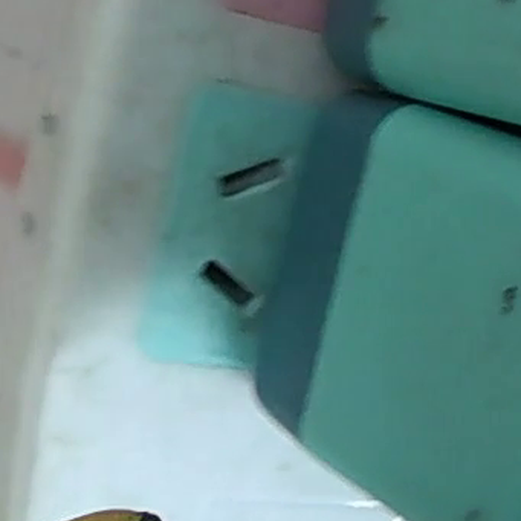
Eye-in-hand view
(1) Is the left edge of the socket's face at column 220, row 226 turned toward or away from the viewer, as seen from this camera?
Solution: Toward
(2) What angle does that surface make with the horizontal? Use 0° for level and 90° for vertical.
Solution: 2°
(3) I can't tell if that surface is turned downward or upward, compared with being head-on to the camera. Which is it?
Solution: Down
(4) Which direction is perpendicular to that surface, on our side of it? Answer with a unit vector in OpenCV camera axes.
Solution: (0.32, 0.27, -0.91)
